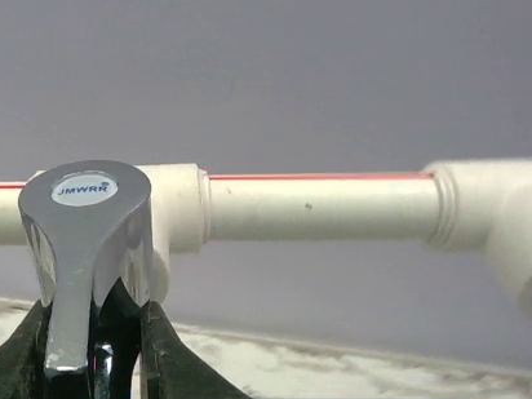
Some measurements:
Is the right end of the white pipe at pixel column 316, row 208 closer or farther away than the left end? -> farther away
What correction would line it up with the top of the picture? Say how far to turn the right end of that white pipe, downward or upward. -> turn it 1° downward
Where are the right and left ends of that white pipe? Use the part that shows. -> column 439, row 205 and column 209, row 210
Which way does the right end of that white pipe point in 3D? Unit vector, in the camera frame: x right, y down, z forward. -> (0.98, -0.01, 0.20)
